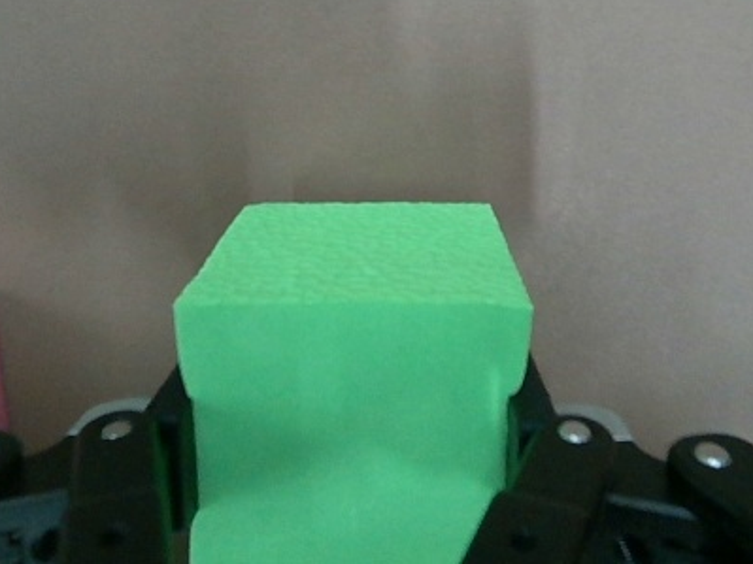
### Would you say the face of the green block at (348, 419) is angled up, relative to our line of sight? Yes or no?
no

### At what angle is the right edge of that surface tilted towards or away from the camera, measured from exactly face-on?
4 deg towards

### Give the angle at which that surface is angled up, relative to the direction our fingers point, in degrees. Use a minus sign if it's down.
-7

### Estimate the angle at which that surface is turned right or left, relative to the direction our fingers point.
1 deg right

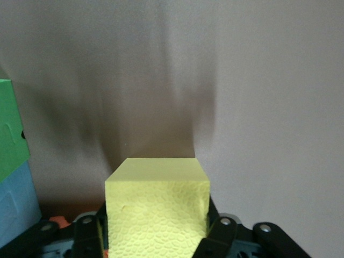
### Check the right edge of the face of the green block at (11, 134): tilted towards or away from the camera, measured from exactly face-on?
away

